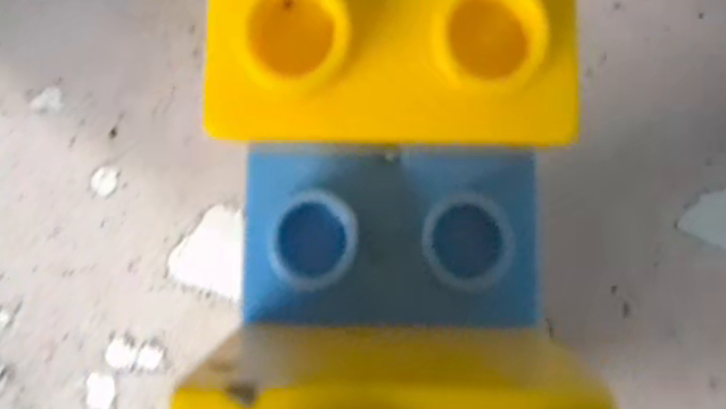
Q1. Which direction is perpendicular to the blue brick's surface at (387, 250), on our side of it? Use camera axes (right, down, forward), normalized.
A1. (-0.01, 0.17, -0.98)

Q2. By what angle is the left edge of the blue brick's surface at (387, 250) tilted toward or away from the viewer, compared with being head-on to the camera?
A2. toward by 1 deg

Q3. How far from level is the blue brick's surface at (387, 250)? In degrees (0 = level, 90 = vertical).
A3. 20 deg

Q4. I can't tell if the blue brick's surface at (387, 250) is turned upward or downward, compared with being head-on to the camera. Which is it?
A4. down

